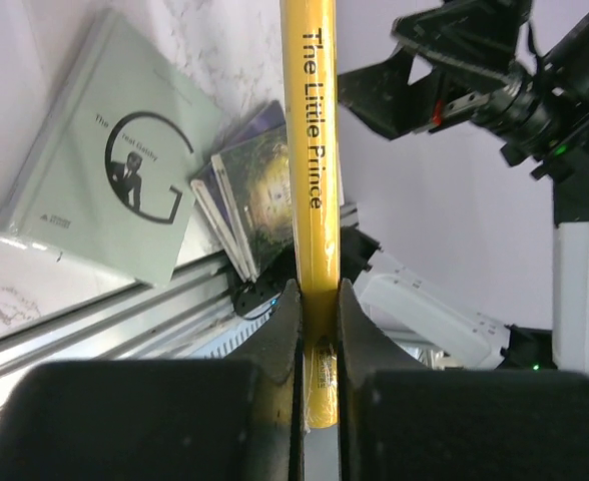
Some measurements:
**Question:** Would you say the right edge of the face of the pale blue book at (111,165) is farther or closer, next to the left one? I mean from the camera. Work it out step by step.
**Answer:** Normal (right, down, forward): (0.82, -0.02, -0.57)
Result: Farther.

